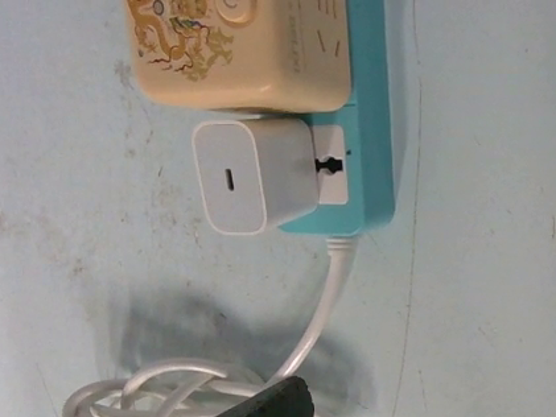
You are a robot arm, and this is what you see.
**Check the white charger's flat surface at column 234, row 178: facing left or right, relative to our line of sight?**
Left

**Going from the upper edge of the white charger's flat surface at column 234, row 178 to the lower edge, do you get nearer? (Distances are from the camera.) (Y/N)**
N

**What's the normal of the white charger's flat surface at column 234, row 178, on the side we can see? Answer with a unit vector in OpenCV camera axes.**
[-0.55, 0.17, -0.82]

